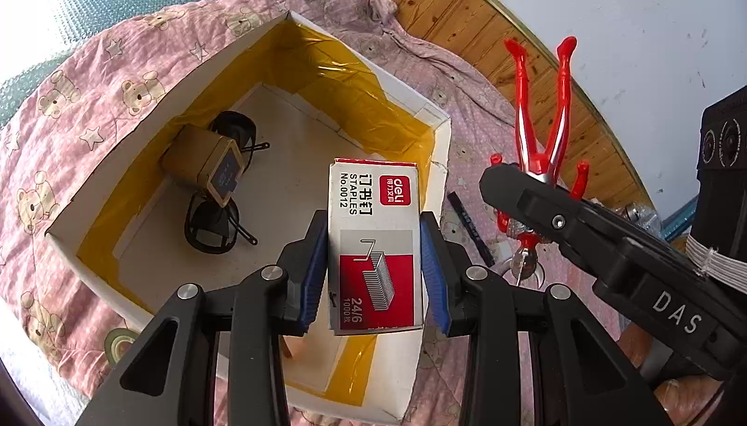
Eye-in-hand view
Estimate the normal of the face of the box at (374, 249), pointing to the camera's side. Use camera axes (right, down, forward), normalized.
x=0.16, y=-0.18, z=-0.97

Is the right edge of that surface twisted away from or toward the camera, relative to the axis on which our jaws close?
away from the camera

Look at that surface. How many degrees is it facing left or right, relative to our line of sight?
right by 10 deg

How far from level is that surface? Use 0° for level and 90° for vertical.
25 deg

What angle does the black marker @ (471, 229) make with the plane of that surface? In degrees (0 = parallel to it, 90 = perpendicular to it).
2 deg

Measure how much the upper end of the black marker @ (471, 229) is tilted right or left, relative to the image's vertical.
left by 30 deg

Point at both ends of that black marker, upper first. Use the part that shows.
(449, 192) and (492, 266)

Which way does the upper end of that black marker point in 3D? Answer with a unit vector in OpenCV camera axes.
x=-0.47, y=-0.87, z=0.12

